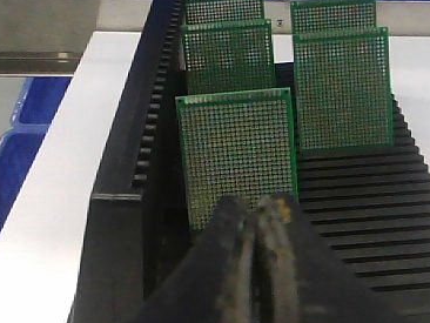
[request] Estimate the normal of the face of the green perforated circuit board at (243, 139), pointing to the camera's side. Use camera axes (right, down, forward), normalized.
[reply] x=-0.06, y=0.32, z=-0.94
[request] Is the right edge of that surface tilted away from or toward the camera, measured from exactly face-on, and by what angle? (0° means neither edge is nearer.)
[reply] 1° toward
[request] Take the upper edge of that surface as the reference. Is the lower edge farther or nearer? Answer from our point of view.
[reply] Farther
